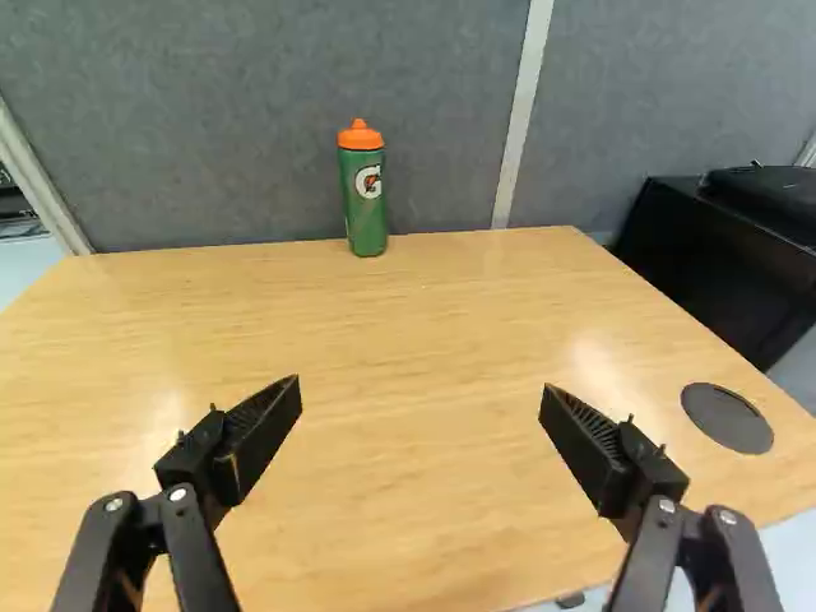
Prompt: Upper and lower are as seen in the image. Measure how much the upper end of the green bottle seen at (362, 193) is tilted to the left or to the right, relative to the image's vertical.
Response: 4° to the left

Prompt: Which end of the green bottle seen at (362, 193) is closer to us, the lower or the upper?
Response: the upper end

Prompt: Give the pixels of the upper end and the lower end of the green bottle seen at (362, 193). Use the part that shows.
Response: (358, 119) and (367, 256)

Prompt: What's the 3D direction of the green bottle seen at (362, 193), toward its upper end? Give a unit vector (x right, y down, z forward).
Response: x=0.03, y=-0.79, z=-0.61

